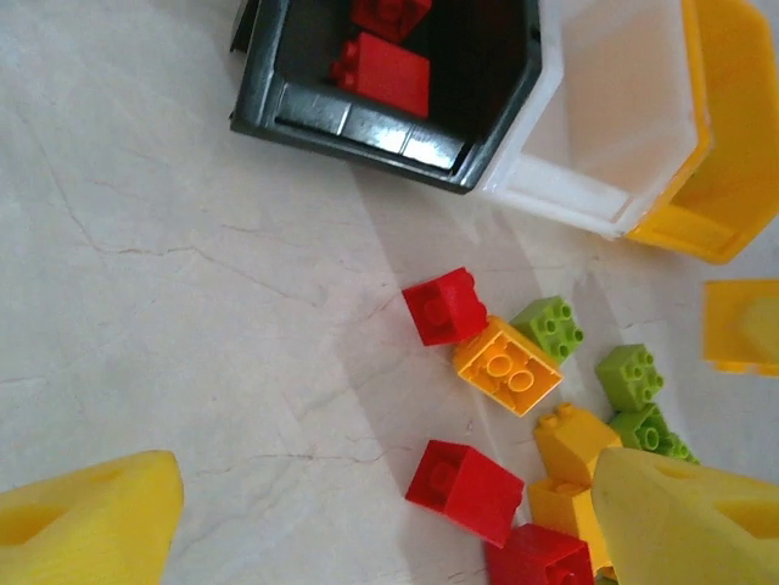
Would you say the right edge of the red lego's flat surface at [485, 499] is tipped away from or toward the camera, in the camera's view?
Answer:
away from the camera
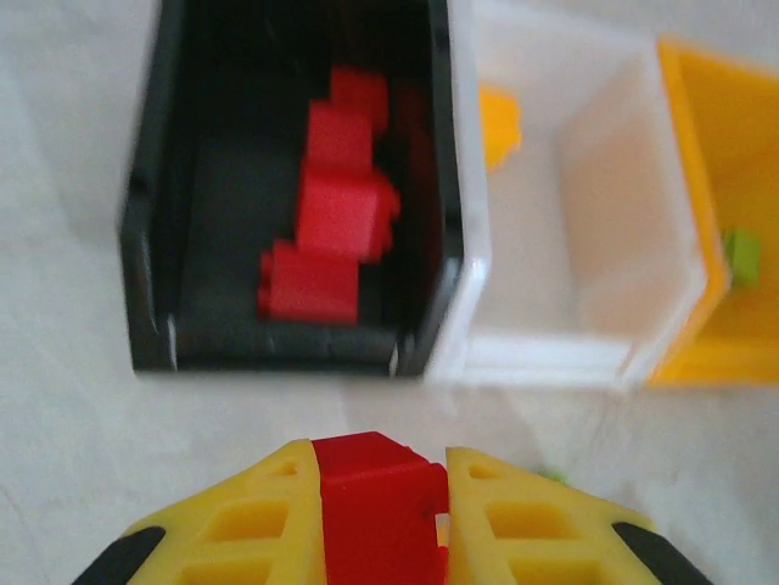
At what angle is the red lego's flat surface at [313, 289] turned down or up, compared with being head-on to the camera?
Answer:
16° up
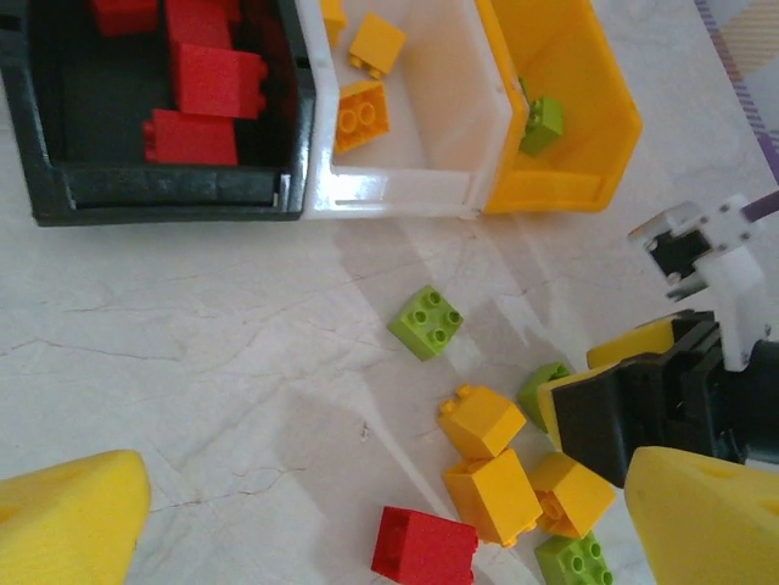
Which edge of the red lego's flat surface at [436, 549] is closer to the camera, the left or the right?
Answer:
the left edge
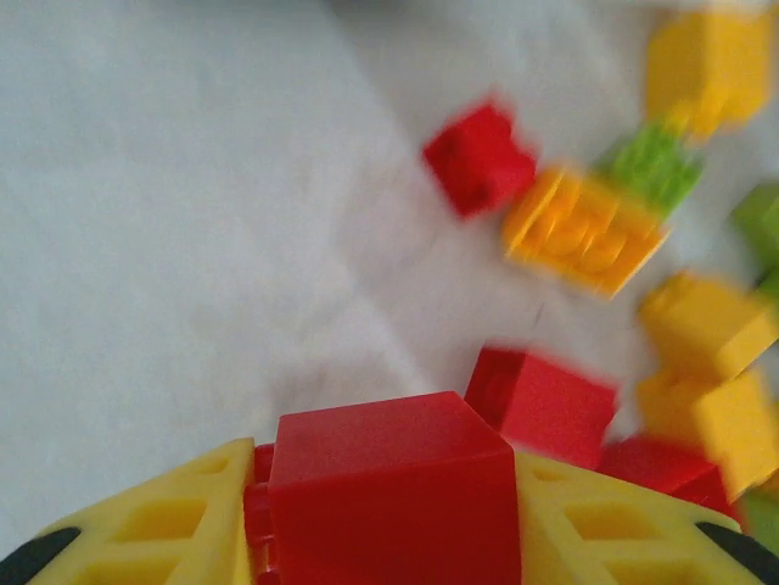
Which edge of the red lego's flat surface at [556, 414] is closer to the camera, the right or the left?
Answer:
the left edge
